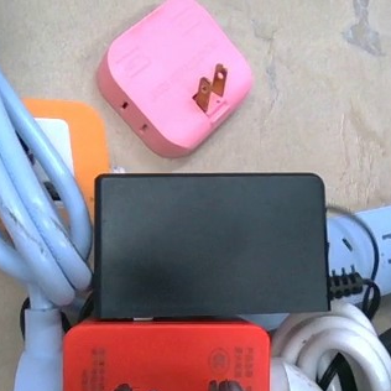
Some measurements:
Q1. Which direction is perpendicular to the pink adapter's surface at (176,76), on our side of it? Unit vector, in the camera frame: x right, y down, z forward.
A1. x=0.44, y=-0.26, z=-0.86

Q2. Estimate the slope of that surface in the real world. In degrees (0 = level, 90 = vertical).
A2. 2°

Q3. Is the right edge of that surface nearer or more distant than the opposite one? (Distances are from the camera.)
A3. more distant

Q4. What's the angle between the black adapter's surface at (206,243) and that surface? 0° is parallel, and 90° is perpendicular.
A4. 19°

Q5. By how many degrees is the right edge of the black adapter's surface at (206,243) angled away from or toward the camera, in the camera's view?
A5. away from the camera by 8°

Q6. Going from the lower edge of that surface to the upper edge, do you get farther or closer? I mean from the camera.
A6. farther

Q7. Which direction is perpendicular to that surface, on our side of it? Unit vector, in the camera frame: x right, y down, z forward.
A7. x=0.12, y=-0.30, z=-0.95

